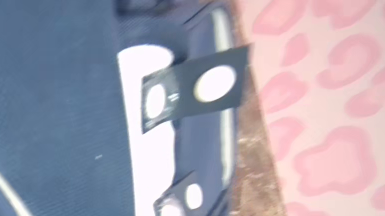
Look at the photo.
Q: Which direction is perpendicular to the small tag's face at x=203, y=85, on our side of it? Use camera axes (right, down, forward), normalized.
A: x=0.63, y=0.05, z=-0.77
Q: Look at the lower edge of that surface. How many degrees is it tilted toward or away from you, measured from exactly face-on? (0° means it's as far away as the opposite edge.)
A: 1° away
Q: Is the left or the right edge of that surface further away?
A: right
